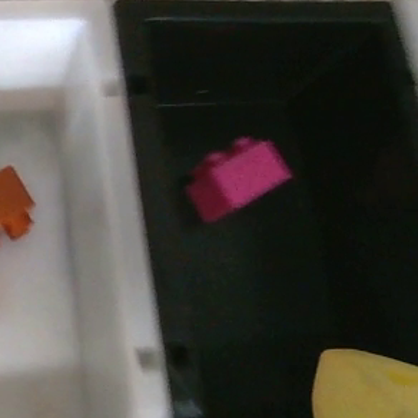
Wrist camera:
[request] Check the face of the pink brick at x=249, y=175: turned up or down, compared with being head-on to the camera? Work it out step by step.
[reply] Normal (right, down, forward): (0.37, -0.20, -0.91)
Result: Up
